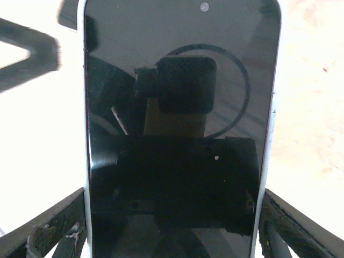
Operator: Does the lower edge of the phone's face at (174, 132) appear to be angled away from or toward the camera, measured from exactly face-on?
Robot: away from the camera
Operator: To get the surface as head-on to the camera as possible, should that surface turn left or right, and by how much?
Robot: 0°
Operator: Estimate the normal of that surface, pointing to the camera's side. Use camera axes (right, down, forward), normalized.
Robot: (-0.01, 0.19, -0.98)
